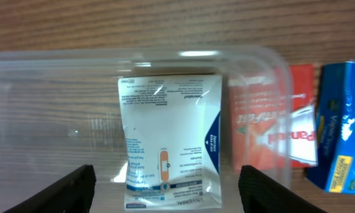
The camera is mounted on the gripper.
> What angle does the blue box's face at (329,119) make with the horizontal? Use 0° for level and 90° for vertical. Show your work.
Normal (right, down, forward): (-0.99, -0.10, -0.02)
Up: (0.02, 0.13, -0.99)
Result: 89 degrees
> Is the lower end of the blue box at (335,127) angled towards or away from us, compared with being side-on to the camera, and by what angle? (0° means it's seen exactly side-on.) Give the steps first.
Ends: lower (332,193); upper (339,62)
Axis, upper to lower (right, down, forward): (-0.06, 1.00, -0.01)
Result: 2 degrees away from us
